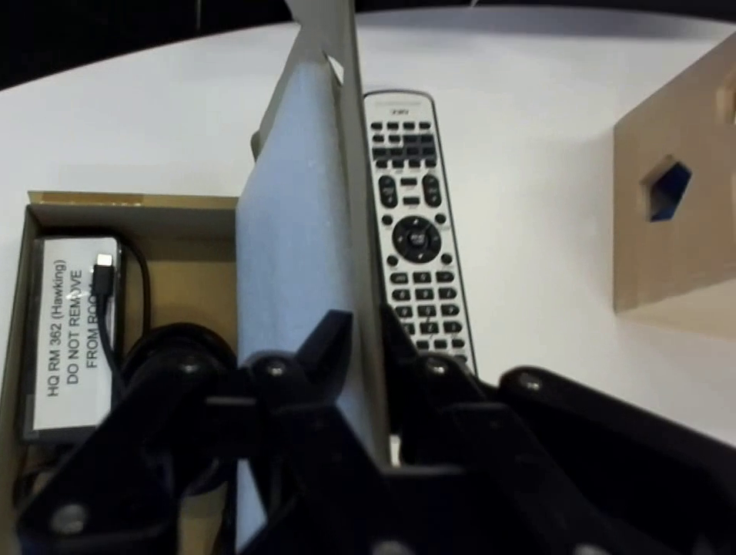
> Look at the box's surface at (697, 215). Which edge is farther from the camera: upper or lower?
The upper edge
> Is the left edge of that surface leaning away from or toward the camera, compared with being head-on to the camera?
Away
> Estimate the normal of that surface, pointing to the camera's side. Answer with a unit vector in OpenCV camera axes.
x=-0.95, y=-0.20, z=-0.25
